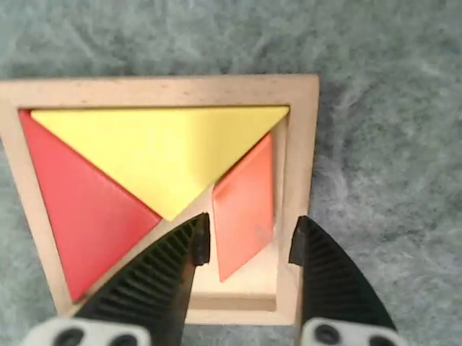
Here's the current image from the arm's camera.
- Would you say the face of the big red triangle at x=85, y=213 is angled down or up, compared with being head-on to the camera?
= down
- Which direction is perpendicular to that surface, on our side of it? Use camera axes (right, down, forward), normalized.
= x=-0.05, y=0.41, z=-0.91
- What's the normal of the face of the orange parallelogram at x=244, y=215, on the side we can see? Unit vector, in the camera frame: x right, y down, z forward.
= x=-0.02, y=0.43, z=-0.90
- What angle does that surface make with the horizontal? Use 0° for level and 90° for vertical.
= 2°
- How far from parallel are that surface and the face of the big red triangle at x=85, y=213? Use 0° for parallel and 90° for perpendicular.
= 2°
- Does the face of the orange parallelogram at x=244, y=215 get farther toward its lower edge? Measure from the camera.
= yep
